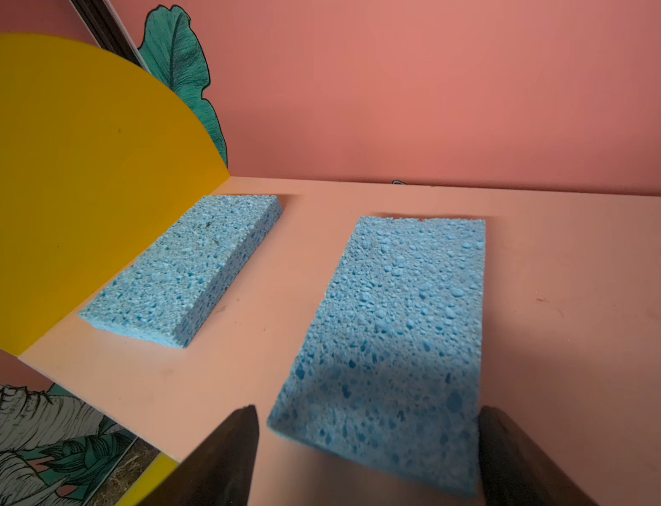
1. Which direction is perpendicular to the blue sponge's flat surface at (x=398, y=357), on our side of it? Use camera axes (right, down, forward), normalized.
(-0.27, -0.73, -0.63)
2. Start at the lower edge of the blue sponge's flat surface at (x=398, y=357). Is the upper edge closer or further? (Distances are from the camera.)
Further
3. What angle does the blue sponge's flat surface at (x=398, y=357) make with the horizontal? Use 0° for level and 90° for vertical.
1°
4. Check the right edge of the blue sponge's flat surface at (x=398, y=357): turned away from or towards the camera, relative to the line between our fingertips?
Towards the camera
